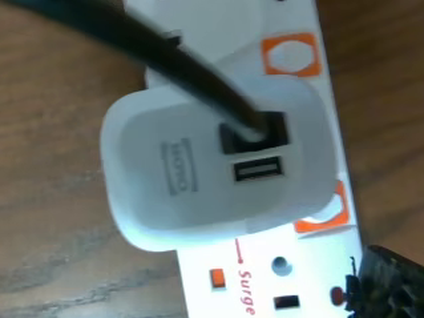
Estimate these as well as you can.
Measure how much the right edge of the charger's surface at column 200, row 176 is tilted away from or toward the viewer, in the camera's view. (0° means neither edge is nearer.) 0°
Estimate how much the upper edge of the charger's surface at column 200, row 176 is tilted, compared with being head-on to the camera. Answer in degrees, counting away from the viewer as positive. -3
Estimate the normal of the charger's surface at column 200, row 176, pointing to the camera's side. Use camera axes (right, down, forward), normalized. x=0.02, y=0.02, z=-1.00
